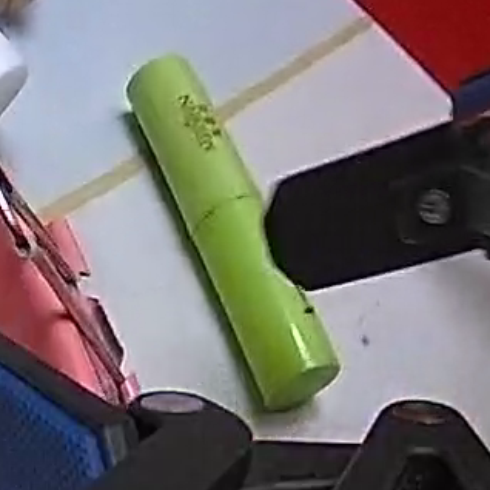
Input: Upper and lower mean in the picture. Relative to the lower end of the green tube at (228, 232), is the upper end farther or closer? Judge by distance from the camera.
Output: farther
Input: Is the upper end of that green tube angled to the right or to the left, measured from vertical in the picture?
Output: to the left
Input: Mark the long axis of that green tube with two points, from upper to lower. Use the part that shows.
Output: (146, 63) and (302, 404)
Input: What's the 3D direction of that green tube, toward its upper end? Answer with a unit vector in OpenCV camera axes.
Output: (-0.41, -0.81, 0.43)
